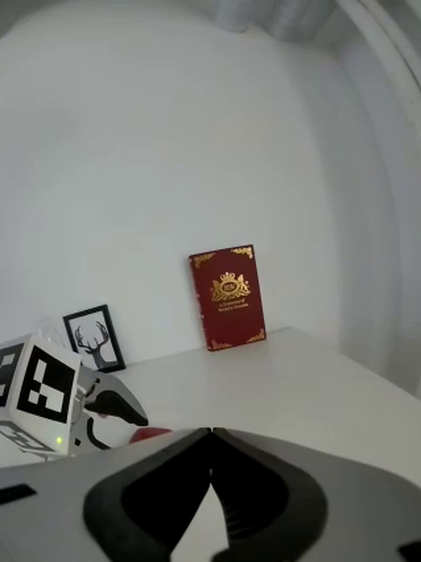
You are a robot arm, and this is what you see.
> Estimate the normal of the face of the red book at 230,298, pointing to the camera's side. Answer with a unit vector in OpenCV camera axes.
(0.06, 0.00, -1.00)
